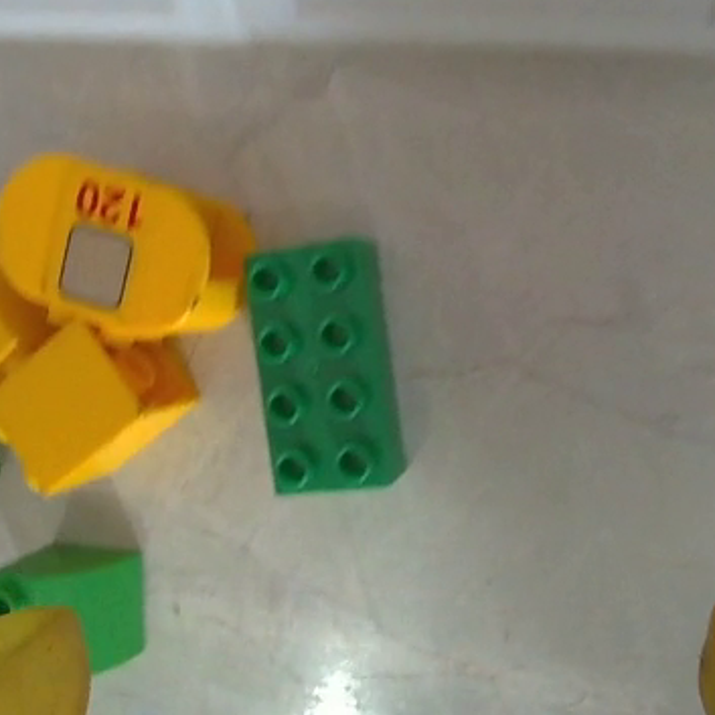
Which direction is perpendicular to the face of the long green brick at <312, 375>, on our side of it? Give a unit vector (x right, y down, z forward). (-0.20, 0.09, -0.98)
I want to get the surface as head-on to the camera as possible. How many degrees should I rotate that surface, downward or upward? Turn it upward by 7°
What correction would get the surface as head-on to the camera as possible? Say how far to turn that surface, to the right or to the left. Turn it to the right by 15°
